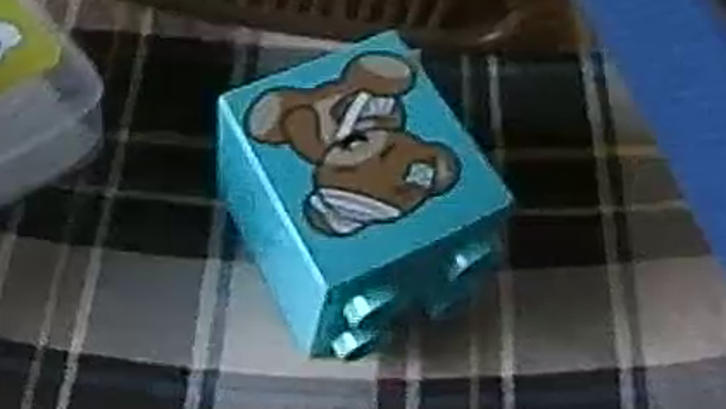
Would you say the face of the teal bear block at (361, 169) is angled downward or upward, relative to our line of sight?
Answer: up
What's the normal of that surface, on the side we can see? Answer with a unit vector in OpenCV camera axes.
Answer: x=0.10, y=-0.47, z=-0.88
